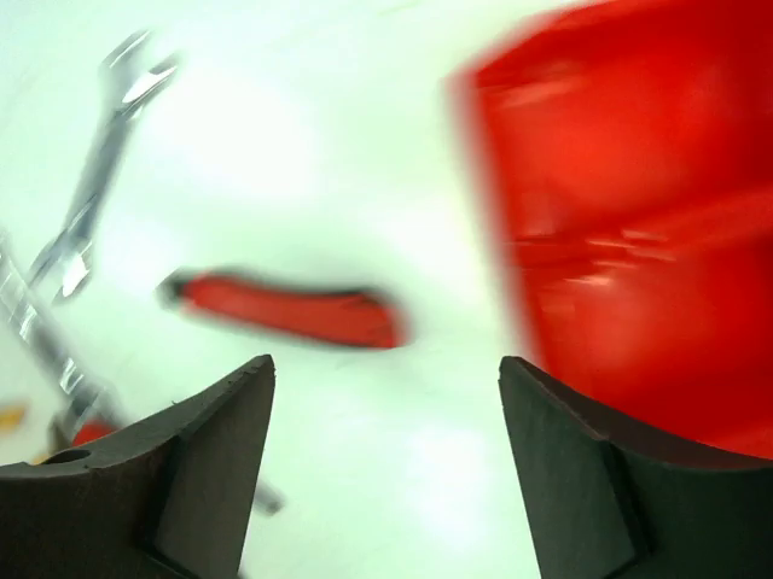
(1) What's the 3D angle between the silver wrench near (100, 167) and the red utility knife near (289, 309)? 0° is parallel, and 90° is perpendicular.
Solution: 77°
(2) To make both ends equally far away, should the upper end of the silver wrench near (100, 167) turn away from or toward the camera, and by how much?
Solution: turn it away from the camera by 4°
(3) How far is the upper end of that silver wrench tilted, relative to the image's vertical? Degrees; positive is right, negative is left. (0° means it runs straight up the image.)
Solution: 20
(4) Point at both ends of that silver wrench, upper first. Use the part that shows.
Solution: (150, 33) and (52, 299)
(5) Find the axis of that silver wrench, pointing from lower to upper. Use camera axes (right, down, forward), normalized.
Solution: [0.39, -0.92, -0.08]
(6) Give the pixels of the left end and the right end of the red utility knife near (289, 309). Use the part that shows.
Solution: (161, 285) and (405, 330)
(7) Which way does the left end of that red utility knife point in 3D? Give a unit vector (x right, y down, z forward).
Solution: [-0.98, -0.18, 0.07]
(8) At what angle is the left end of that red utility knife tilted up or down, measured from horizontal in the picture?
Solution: up by 10°
